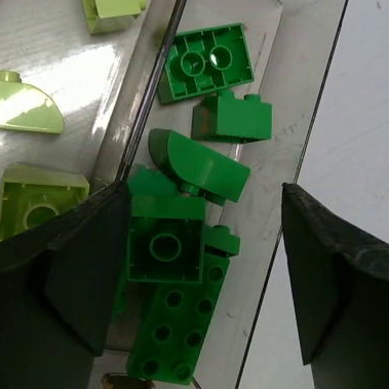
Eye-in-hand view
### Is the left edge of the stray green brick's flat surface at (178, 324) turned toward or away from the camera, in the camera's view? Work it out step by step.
Normal (right, down, forward): x=0.23, y=0.07, z=-0.97
Result: Toward

